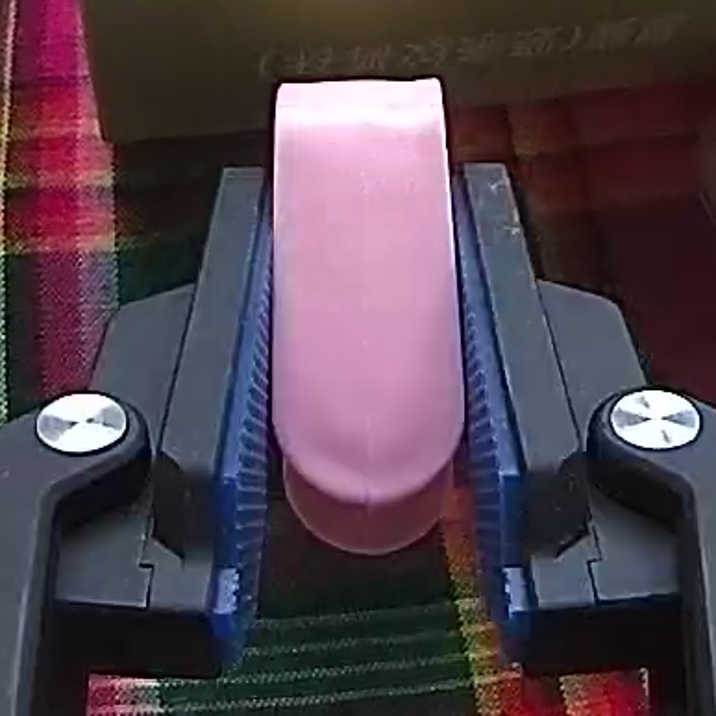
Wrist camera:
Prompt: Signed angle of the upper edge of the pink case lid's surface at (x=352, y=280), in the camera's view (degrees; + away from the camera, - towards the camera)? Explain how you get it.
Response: Normal (right, down, forward): [-0.01, -0.30, -0.95]
Result: 21

